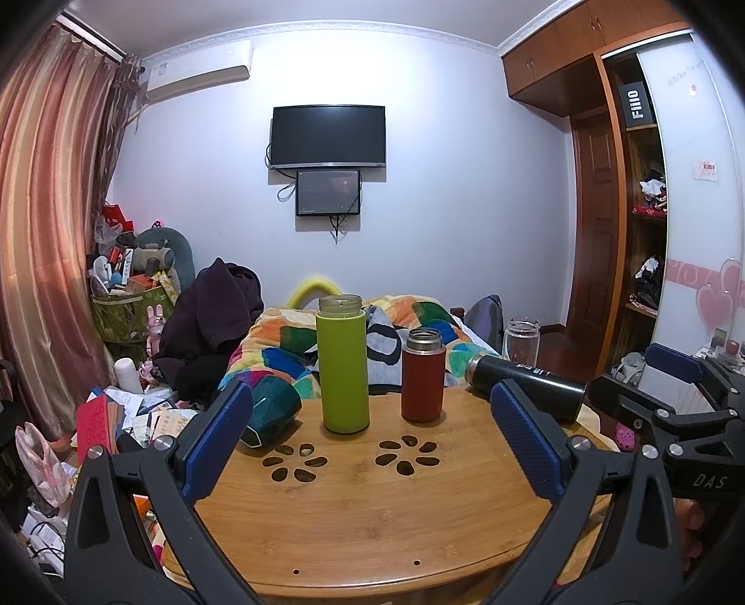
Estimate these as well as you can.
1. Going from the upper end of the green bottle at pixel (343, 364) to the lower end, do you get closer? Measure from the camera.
No
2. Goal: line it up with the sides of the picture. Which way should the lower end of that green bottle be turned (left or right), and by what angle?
Turn it 4° left
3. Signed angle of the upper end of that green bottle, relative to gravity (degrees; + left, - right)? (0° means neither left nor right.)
0
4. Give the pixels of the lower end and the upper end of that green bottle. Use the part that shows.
(348, 433) and (338, 294)
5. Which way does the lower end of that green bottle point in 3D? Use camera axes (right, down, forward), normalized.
[0.03, 0.98, 0.17]
